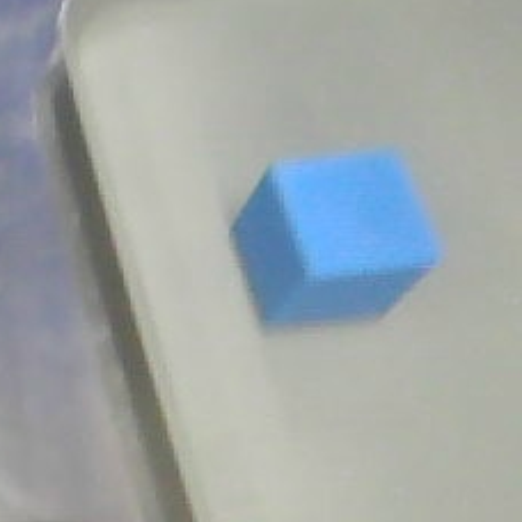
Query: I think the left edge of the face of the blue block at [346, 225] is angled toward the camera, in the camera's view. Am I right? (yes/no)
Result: yes
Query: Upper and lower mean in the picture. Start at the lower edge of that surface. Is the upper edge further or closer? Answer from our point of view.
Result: further
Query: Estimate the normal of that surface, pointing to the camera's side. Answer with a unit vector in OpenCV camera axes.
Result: x=0.32, y=-0.50, z=-0.81
